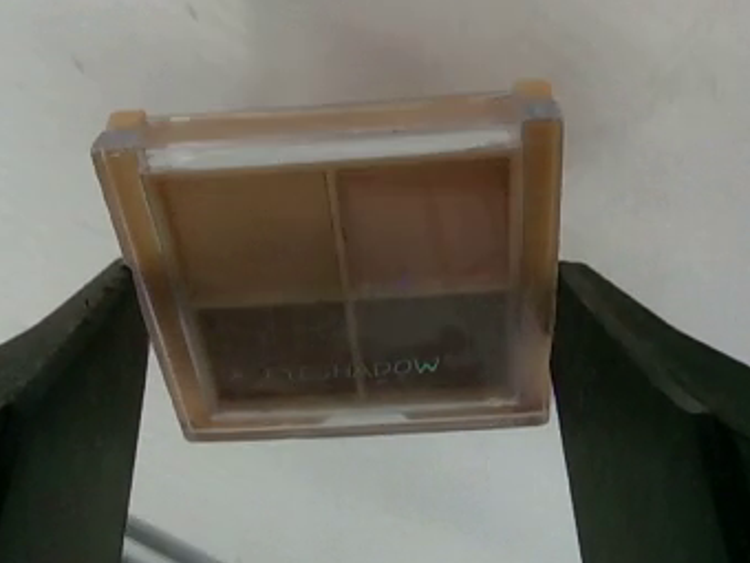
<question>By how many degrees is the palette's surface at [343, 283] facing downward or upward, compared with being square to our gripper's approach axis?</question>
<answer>18 deg up.</answer>
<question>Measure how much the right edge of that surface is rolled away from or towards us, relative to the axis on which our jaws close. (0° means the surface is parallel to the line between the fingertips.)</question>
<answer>0 deg.</answer>
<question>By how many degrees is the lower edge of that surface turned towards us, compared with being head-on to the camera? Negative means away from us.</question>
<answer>-39</answer>
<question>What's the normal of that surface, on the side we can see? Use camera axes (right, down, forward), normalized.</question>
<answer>(0.02, 0.62, -0.78)</answer>
